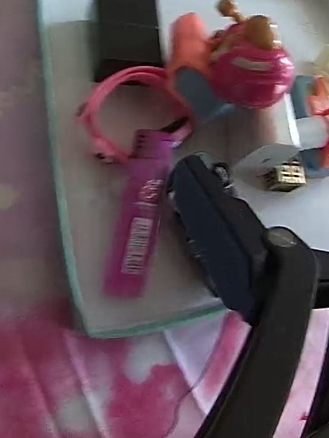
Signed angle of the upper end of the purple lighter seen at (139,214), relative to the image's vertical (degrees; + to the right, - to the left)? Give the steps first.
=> Ends: upper (153,129); lower (121,297)
Result: 11
